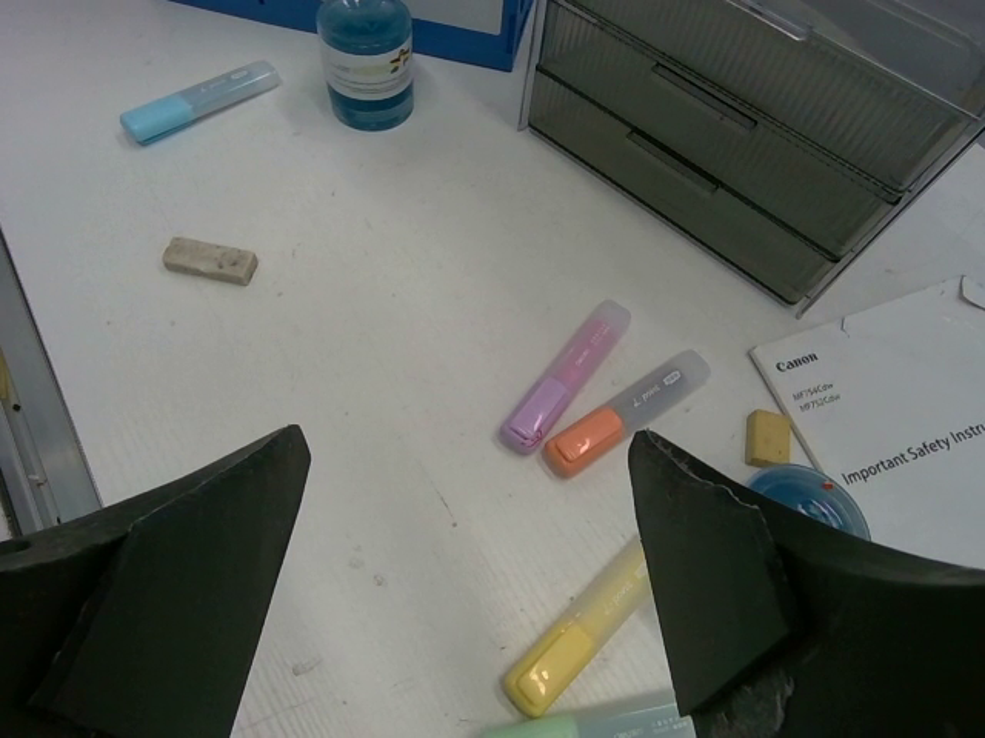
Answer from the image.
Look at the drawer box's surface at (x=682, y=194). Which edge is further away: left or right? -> the left edge
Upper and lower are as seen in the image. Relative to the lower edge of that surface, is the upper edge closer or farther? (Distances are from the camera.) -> closer
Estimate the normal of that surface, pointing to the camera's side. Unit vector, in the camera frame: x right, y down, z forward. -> (-0.67, 0.64, -0.38)
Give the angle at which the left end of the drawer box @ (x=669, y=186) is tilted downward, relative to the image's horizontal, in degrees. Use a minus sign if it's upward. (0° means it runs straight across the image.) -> -34
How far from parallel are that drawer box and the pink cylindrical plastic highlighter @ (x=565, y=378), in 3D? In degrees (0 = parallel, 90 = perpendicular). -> 84 degrees
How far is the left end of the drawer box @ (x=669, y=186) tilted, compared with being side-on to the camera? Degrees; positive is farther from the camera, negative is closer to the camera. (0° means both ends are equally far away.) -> 12
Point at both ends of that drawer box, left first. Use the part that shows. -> (x=528, y=90) and (x=814, y=286)
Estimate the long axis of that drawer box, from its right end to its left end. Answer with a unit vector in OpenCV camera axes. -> (-0.74, -0.62, 0.24)
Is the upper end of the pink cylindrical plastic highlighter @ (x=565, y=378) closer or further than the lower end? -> further
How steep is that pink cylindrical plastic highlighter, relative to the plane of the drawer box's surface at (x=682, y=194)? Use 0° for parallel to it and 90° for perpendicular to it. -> 82 degrees
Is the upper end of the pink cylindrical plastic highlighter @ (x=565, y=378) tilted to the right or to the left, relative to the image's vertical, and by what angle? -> to the right by 38 degrees
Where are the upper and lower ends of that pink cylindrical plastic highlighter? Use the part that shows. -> (x=621, y=306) and (x=510, y=448)
